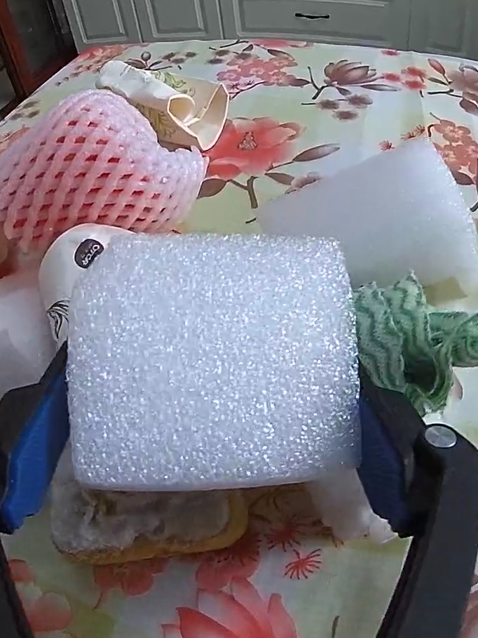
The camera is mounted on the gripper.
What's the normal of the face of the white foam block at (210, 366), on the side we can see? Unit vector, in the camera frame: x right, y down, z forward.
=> x=0.13, y=-0.24, z=-0.96
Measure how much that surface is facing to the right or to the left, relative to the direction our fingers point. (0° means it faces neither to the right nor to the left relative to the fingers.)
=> To the right by 3°.
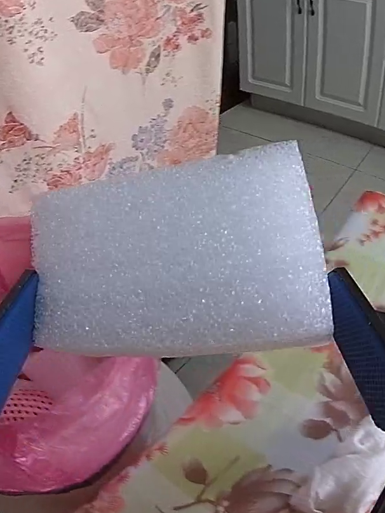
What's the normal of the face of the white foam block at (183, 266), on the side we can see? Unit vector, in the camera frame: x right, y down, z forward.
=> x=-0.20, y=-0.16, z=-0.97
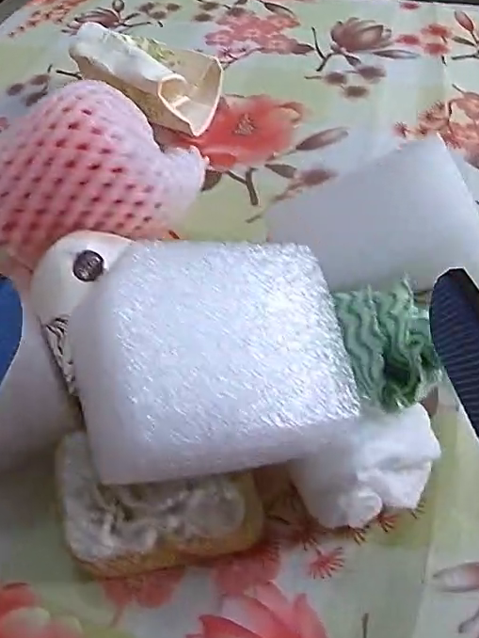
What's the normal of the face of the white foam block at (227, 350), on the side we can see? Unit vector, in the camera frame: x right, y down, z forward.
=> x=0.34, y=-0.40, z=-0.85
